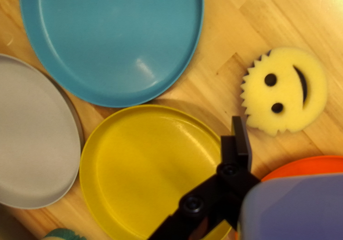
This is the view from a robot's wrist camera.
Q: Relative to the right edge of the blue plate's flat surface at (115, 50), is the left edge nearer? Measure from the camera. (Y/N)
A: N
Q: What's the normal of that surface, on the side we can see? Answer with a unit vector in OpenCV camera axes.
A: x=-0.31, y=0.23, z=-0.92
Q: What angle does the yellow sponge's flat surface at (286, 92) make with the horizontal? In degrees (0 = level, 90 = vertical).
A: 1°
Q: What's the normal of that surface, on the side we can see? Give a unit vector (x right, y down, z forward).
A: x=-0.32, y=0.22, z=-0.92
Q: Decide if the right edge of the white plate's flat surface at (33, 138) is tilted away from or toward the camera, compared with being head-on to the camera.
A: toward
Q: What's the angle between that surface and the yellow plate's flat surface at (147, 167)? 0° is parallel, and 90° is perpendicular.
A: 0°
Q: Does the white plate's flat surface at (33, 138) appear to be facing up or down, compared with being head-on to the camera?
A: down
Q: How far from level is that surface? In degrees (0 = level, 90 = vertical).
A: 0°
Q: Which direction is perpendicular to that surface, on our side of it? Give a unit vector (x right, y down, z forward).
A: x=-0.31, y=0.23, z=-0.92
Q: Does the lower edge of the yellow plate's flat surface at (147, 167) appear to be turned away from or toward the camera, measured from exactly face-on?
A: away
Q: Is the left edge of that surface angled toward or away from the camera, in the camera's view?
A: away
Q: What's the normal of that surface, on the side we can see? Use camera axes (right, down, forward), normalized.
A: x=-0.31, y=0.23, z=-0.92
